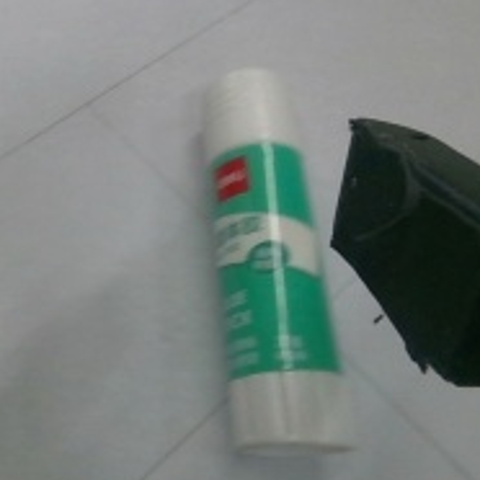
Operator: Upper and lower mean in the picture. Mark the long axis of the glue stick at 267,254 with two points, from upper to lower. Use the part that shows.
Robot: 245,69 and 289,452
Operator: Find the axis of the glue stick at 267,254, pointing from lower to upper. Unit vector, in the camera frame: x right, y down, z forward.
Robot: [-0.07, -0.91, 0.42]
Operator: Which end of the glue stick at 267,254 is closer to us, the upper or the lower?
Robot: Lower
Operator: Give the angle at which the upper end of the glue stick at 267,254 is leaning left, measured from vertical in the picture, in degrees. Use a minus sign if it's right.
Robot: 6
